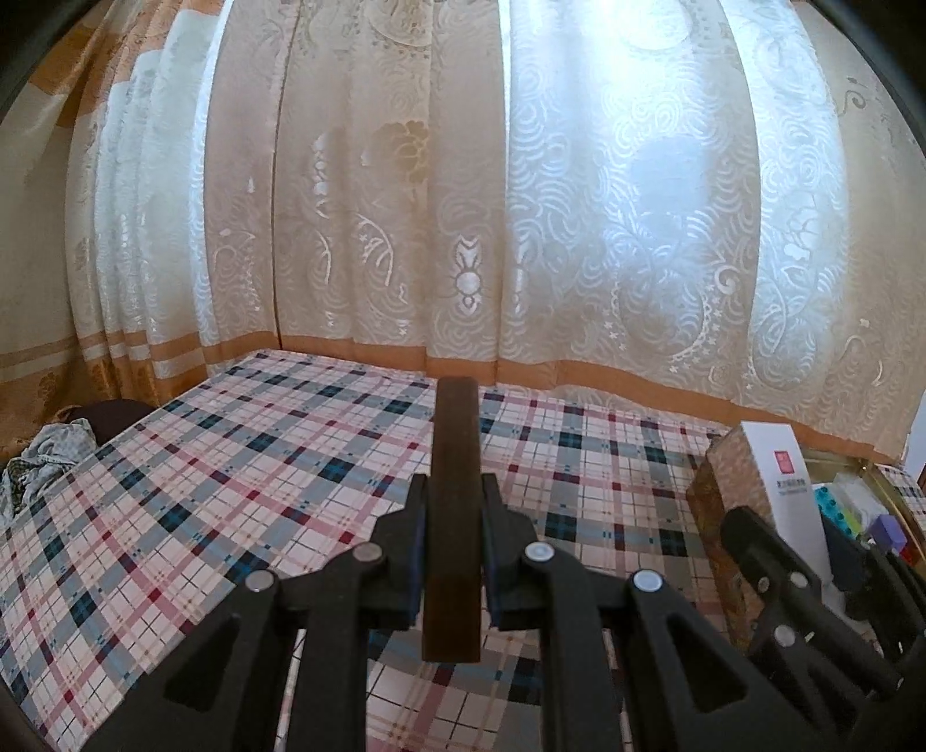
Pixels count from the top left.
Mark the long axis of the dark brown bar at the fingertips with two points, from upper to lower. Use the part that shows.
(460,377) and (449,662)
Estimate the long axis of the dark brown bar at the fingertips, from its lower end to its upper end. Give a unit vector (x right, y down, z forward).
(0.02, -0.76, 0.65)
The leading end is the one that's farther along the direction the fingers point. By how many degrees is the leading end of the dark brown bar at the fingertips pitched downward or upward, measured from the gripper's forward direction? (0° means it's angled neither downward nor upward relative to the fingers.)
38° up.
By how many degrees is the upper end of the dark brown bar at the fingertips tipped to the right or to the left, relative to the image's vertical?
2° right.
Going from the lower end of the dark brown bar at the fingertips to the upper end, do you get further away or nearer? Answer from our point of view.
Further away.
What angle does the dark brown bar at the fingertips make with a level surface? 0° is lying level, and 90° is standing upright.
26°.
